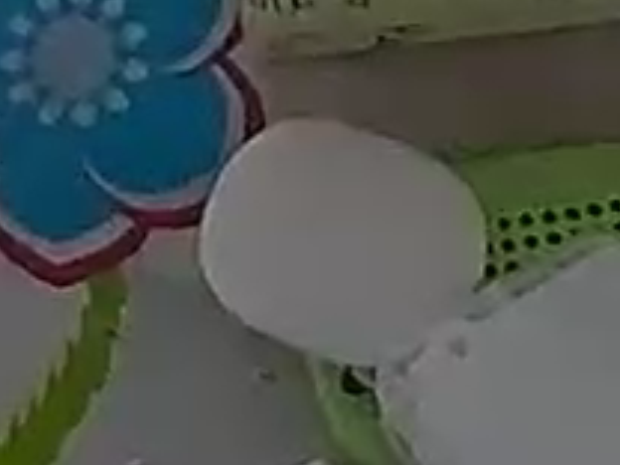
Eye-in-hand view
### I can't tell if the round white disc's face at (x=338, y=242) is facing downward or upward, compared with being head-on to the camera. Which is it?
up

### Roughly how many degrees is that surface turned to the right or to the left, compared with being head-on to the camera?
left by 2 degrees

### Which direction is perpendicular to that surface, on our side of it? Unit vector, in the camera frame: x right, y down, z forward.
x=-0.05, y=-0.19, z=-0.98

